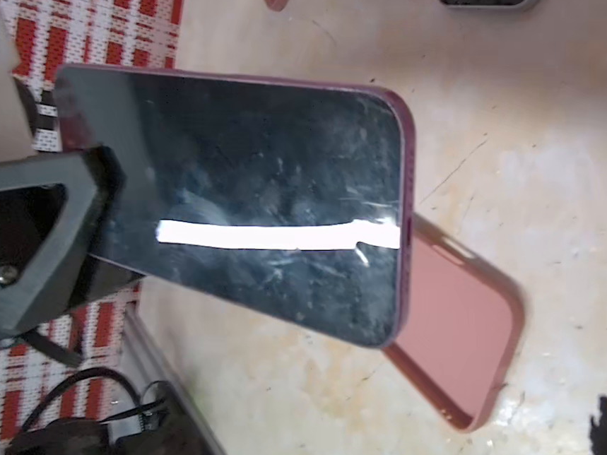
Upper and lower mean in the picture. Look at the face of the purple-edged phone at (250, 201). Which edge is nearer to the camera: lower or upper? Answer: Upper
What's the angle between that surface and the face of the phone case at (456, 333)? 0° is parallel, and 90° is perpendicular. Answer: 26°
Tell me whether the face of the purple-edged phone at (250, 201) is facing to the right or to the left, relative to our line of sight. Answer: Left
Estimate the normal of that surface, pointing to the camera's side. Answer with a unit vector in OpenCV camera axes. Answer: (-0.60, 0.26, -0.75)
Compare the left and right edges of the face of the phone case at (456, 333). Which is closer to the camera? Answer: Right
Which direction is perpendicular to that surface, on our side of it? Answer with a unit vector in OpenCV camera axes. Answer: (-0.85, -0.04, -0.53)
